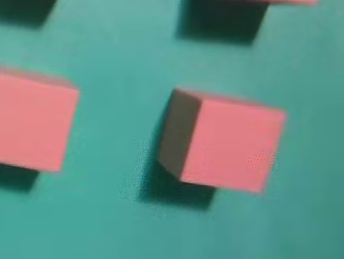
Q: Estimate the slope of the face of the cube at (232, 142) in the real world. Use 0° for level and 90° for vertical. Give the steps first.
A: Normal (right, down, forward): (0.22, 0.31, -0.92)
Up: (0.30, 0.22, -0.93)
Result: 7°
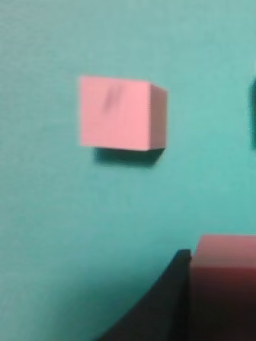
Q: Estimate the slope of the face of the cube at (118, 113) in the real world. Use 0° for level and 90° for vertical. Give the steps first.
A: Normal (right, down, forward): (-0.34, 0.19, -0.92)
Up: (-0.37, 0.15, -0.92)
Result: 3°
